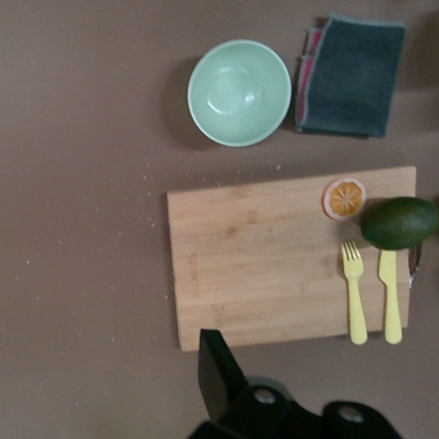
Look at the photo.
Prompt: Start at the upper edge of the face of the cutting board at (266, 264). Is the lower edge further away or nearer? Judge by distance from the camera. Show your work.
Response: Normal (right, down, forward): [0.25, 0.29, -0.93]
Result: Further away.

